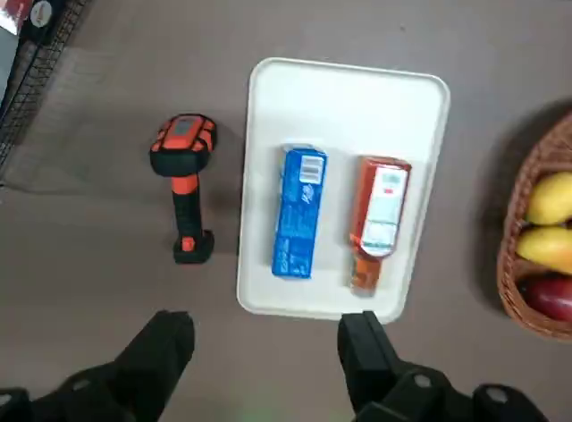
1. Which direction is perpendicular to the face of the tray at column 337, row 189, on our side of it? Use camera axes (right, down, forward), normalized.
(-0.02, 0.29, -0.96)
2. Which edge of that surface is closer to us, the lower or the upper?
Upper.
